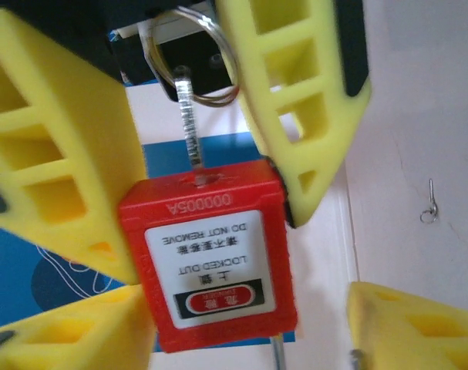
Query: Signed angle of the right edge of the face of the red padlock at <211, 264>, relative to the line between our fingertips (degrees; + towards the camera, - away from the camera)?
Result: -3
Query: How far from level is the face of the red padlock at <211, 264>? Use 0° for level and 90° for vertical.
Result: 86 deg.
